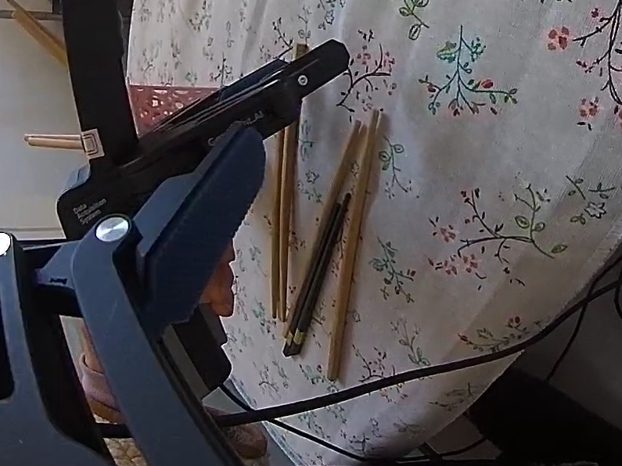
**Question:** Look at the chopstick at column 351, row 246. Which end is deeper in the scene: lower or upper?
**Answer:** the lower end

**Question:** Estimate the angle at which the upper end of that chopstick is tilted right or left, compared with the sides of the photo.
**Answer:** 9 deg right

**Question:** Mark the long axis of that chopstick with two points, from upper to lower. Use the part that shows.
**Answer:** column 376, row 110 and column 331, row 380

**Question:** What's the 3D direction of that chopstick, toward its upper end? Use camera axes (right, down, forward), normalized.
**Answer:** x=0.12, y=-0.83, z=-0.55

